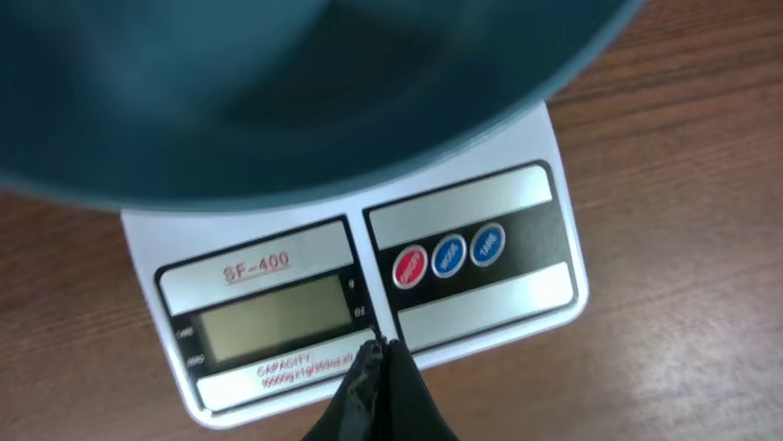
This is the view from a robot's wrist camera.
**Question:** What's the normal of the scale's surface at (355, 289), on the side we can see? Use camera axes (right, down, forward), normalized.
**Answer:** (0.07, 0.08, -0.99)

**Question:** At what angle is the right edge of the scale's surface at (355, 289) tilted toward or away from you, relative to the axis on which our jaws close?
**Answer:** 4 degrees away

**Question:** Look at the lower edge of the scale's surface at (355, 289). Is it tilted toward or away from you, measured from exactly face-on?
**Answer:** away

